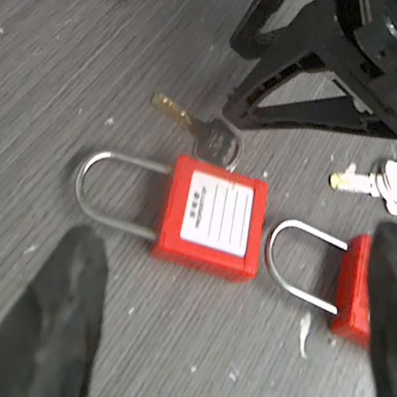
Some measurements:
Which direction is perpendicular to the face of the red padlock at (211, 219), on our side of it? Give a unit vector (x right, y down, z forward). [0.25, -0.22, -0.94]
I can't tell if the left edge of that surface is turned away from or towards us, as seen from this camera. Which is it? towards
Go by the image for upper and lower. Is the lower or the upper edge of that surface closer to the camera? lower
